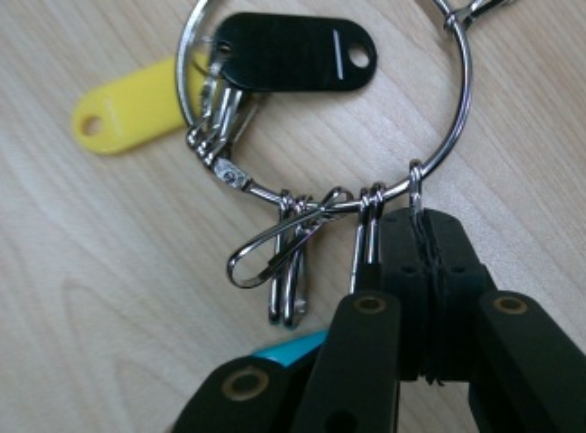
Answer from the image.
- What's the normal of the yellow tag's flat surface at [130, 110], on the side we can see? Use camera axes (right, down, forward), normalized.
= [-0.18, -0.02, -0.98]
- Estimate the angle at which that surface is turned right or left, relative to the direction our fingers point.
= right by 2°
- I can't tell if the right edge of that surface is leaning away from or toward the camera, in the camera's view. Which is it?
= toward the camera
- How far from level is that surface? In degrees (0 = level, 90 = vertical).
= 0°
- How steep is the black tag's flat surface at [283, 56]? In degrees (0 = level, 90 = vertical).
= 11°
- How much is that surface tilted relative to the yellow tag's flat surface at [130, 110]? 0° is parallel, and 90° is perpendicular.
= 11°
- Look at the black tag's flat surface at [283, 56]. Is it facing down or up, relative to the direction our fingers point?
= up
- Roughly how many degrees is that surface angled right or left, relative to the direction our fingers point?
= right by 13°
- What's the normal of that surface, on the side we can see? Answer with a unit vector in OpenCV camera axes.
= [0.00, 0.04, -1.00]
